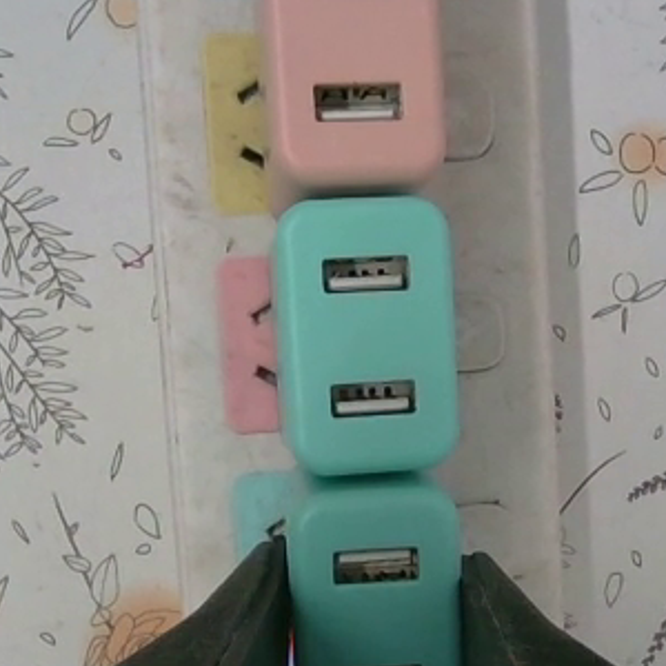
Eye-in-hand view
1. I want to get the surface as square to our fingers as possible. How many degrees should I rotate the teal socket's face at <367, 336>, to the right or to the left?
Turn it left by 9°
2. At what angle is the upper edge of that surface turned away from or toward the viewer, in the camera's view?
Away by 1°
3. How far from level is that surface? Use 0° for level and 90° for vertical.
2°
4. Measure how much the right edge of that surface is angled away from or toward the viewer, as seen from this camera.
Away by 5°
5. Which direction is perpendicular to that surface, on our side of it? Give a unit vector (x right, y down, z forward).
(0.04, -0.03, -1.00)
